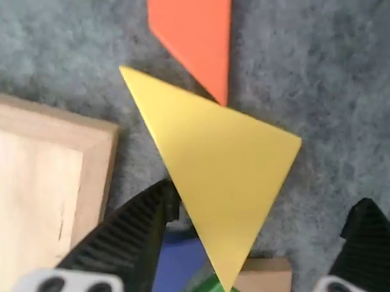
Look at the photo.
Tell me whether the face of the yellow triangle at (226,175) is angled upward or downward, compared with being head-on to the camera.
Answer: down
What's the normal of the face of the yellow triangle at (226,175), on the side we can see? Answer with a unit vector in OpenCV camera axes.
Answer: (-0.02, 0.27, -0.96)
